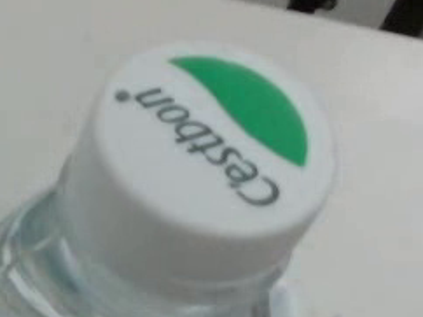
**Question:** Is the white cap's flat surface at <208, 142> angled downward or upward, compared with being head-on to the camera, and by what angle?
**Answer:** up by 42°

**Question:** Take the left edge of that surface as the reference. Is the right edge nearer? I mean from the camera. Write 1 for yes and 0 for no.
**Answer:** 0

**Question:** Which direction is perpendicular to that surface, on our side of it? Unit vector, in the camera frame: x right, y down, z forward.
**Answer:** (0.21, -0.65, -0.73)

